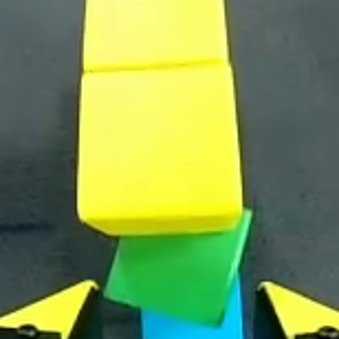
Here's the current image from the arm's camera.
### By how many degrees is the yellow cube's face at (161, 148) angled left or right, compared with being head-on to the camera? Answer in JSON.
{"direction": "left", "degrees": 6}

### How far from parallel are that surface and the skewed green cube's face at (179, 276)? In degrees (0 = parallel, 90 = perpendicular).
2 deg

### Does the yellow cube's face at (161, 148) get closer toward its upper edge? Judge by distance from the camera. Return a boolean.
False

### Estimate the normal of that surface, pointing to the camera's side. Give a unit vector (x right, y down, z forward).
x=-0.08, y=-0.26, z=-0.96

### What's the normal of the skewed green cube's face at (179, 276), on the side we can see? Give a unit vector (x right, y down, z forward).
x=-0.11, y=-0.24, z=-0.97

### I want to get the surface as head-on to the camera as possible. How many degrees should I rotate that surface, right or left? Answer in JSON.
{"turn": "right", "degrees": 5}

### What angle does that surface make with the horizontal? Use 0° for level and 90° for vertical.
2 deg

